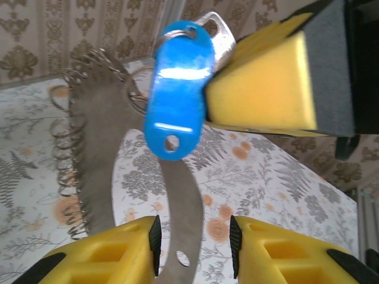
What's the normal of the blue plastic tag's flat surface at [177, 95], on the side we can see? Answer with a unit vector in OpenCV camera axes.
x=0.33, y=0.14, z=-0.93
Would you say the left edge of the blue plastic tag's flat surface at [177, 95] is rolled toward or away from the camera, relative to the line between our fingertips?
toward
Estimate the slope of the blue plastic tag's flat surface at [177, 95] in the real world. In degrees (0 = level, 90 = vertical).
52 degrees
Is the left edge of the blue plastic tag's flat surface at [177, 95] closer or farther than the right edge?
closer
